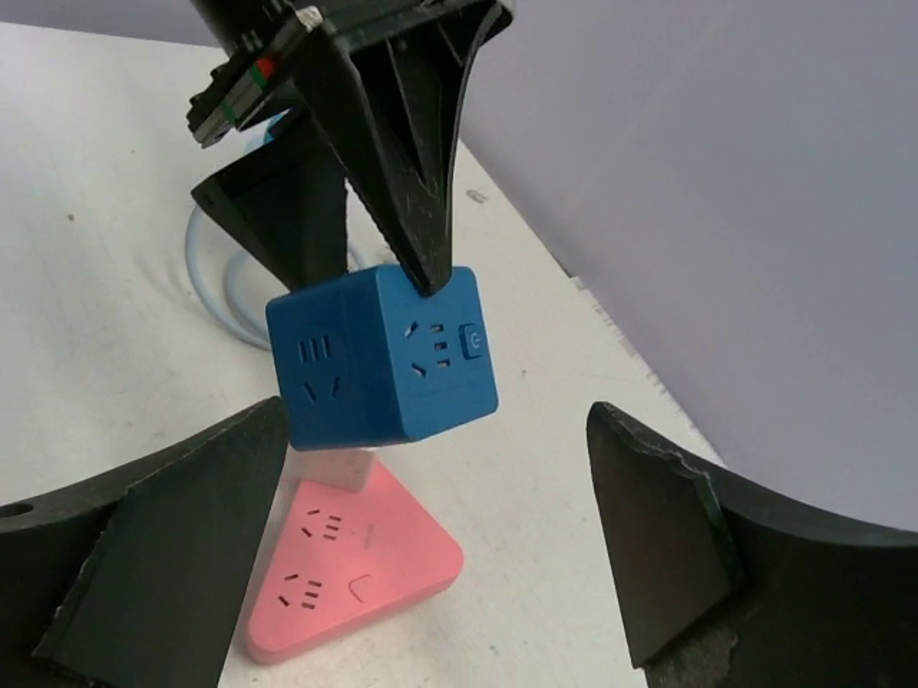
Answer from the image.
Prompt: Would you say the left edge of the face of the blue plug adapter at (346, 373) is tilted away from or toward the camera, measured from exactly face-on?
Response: away from the camera

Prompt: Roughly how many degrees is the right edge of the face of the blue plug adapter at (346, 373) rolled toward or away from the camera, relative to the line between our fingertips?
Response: toward the camera by 30°

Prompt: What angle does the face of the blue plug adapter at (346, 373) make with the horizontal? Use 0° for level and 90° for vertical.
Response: 71°

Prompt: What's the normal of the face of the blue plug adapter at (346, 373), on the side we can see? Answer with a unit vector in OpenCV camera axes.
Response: (-0.50, 0.07, -0.86)

